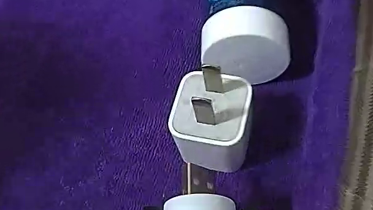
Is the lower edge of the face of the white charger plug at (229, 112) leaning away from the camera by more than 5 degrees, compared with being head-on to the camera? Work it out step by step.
Normal (right, down, forward): (-0.19, -0.38, -0.91)
Result: no
